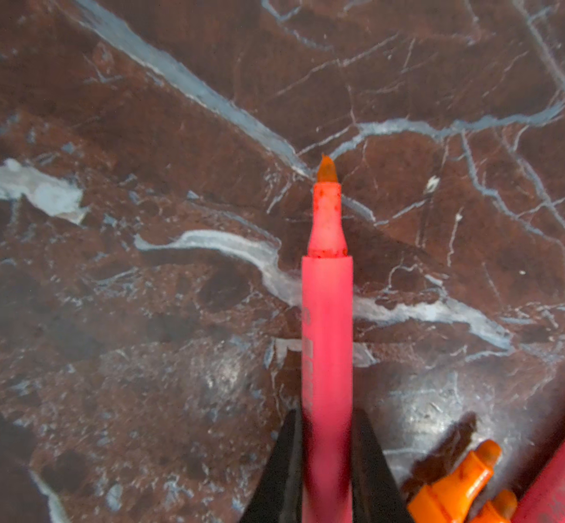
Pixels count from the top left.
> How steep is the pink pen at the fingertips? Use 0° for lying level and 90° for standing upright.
3 degrees
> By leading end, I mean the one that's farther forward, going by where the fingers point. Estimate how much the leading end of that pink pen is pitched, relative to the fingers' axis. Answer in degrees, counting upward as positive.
66
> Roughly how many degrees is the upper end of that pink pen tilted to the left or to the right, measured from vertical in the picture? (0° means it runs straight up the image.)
0 degrees
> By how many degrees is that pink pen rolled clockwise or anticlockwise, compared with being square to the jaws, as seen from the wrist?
0 degrees
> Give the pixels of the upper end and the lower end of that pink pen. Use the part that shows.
x=327, y=156 and x=328, y=522
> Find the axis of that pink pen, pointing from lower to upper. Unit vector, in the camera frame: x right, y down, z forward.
x=-0.01, y=-1.00, z=-0.04
